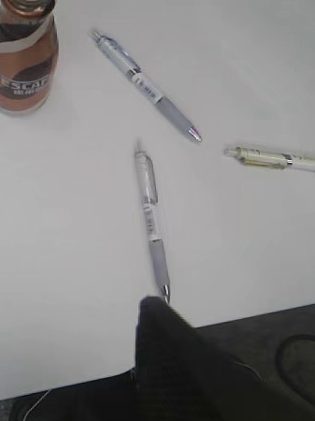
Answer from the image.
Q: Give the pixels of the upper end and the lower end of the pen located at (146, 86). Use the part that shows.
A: (93, 29) and (199, 142)
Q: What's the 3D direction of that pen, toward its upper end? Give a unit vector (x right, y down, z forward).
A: x=-0.66, y=-0.75, z=-0.08
